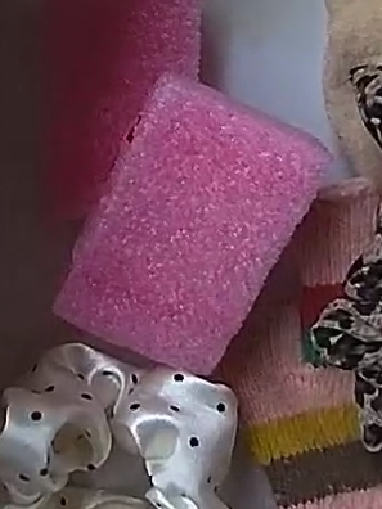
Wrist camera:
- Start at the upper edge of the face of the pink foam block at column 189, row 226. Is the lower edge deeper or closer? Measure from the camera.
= deeper
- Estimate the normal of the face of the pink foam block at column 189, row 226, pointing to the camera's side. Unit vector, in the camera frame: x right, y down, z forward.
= (0.09, 0.32, -0.94)
